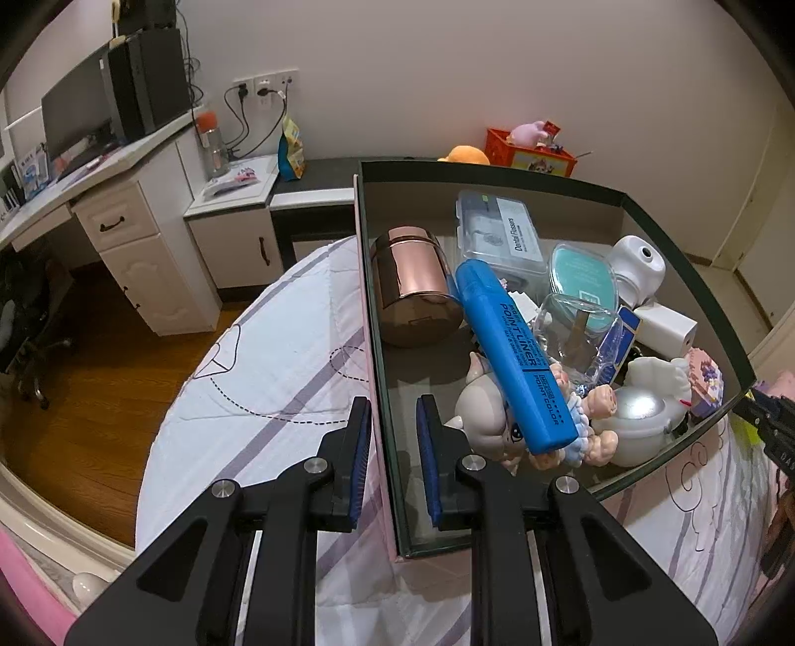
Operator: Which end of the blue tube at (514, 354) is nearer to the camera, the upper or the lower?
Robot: Lower
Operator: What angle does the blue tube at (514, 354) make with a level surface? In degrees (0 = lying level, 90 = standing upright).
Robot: 6°
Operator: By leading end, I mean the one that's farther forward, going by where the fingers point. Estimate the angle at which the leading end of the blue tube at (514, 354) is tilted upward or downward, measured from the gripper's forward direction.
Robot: 31° up
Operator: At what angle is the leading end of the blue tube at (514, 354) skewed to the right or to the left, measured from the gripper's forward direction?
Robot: 10° left
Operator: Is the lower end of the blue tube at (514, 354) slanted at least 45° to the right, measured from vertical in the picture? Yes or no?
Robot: No
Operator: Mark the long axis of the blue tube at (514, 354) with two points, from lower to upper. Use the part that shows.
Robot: (555, 451) and (464, 261)
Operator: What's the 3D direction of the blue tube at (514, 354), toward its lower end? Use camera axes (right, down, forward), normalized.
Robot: (0.16, 0.71, -0.68)
